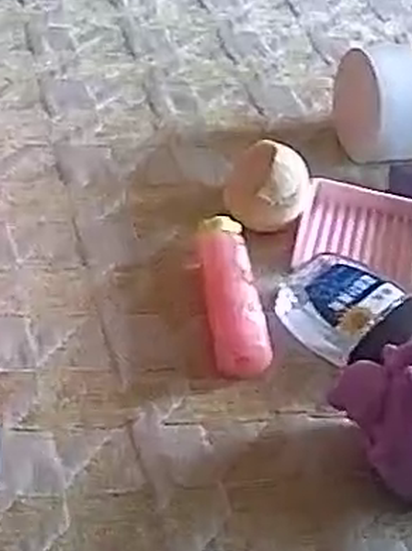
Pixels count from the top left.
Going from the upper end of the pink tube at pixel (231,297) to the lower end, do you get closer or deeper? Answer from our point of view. Closer
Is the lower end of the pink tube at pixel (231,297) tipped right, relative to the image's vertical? Yes
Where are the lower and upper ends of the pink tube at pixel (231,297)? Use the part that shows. (247,377) and (215,216)
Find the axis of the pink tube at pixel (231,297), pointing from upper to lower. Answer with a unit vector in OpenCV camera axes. x=0.14, y=0.76, z=-0.64
